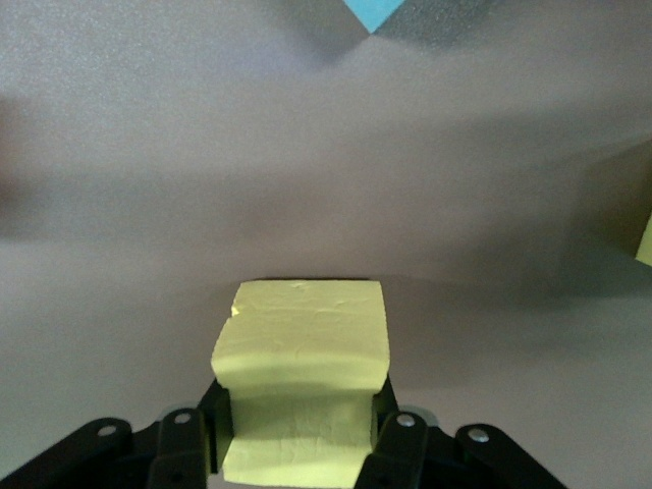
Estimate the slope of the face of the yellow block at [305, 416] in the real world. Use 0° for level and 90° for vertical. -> 5 degrees
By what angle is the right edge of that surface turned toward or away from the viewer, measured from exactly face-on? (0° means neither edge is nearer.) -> 5 degrees toward the viewer
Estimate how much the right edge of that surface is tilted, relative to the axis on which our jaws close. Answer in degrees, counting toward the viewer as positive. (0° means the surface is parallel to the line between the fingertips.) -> 1
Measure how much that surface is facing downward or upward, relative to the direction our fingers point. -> 12 degrees downward
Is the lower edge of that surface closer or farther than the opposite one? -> farther
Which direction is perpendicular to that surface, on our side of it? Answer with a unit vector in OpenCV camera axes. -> [-0.03, 0.28, -0.96]
